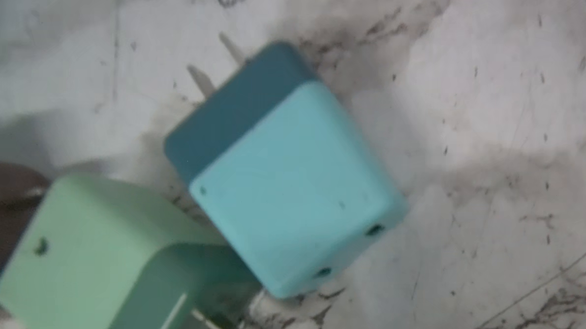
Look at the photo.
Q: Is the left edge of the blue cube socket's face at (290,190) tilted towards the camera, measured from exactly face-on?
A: No
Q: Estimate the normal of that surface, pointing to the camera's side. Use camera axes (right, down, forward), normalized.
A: x=-0.44, y=-0.14, z=-0.89
